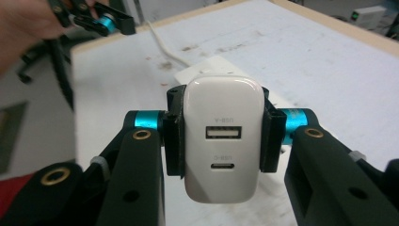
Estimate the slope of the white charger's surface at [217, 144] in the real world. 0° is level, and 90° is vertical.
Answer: 54 deg
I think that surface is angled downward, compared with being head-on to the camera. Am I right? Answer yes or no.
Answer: yes
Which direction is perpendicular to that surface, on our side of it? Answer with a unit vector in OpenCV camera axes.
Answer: (0.00, 0.20, -0.98)
